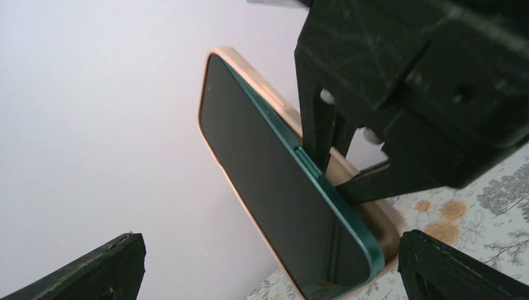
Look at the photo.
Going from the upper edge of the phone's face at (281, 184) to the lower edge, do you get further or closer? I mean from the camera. Further
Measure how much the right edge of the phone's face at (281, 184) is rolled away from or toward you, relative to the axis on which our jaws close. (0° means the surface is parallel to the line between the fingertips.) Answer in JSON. {"direction": "toward", "degrees": 54}
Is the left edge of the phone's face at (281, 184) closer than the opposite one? Nope
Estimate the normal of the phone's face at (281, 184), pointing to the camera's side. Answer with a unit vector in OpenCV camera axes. x=-0.82, y=0.26, z=-0.52
